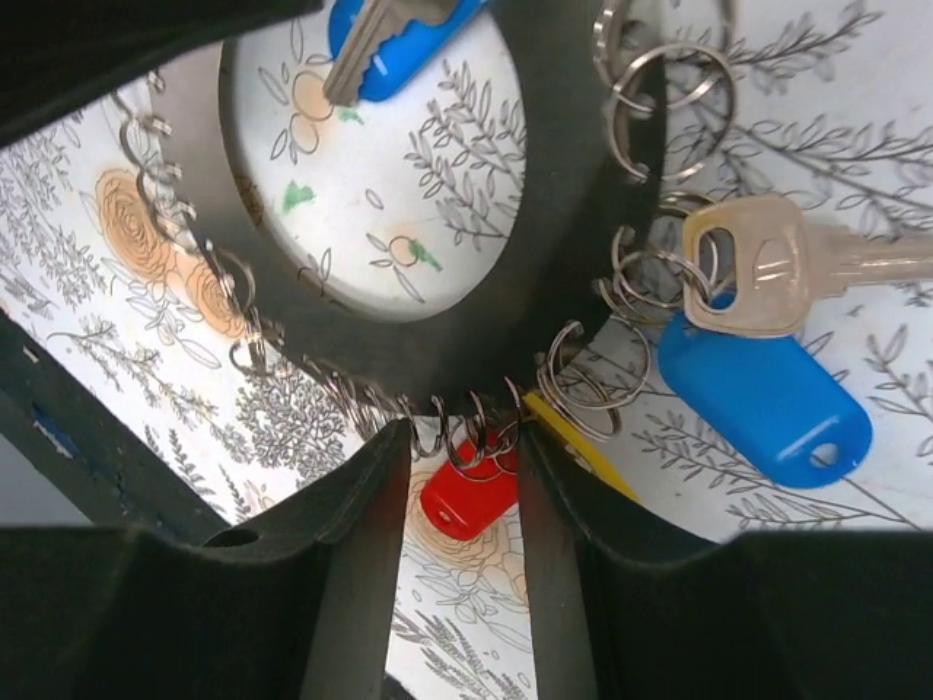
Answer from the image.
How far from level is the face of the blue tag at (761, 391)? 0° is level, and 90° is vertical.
19°
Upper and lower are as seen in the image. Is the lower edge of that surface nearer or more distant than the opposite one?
More distant
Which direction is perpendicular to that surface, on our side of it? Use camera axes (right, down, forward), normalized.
x=-0.26, y=0.24, z=-0.94
